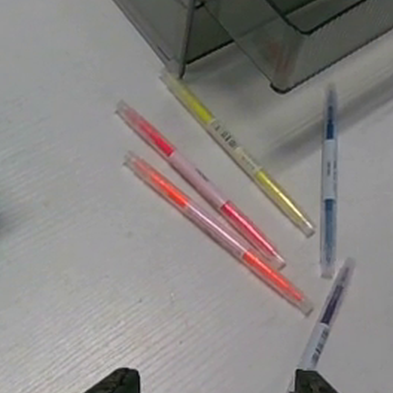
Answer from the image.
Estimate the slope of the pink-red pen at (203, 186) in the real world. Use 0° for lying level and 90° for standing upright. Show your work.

Ends: right (284, 265); left (118, 103)
Axis, left to right (right, down, forward): (0.69, 0.67, -0.28)
Up: (0.13, -0.51, -0.85)
Result: 0°.

